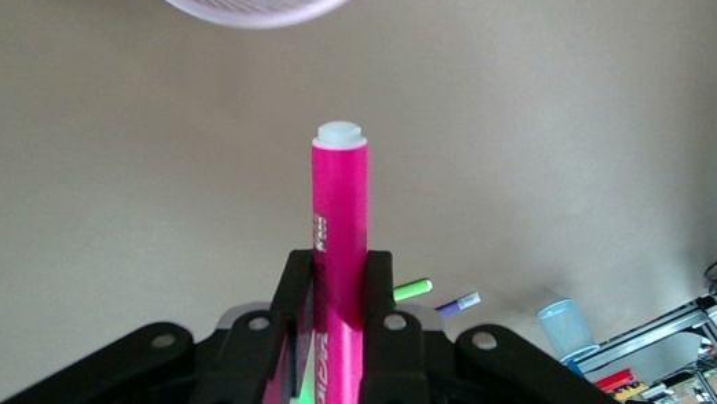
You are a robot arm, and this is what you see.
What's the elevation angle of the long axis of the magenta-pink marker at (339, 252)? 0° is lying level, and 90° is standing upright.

39°

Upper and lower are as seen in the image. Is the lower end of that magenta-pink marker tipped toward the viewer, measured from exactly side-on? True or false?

false

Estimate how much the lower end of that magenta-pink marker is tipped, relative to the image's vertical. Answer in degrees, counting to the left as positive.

0

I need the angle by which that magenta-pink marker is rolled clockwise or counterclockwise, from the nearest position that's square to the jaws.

2° clockwise

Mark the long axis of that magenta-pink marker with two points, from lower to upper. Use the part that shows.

(339, 403) and (340, 121)

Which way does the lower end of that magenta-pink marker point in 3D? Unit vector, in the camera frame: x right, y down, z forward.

[-0.01, 0.94, 0.34]

